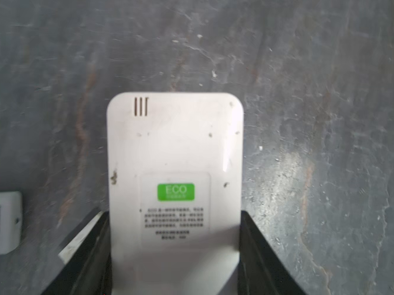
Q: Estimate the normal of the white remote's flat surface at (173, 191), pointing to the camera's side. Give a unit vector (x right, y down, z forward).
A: [0.12, 0.24, -0.96]
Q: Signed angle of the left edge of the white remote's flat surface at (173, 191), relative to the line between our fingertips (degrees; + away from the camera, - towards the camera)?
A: 0
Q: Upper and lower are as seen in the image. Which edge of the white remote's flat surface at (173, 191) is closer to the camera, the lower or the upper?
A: the upper edge
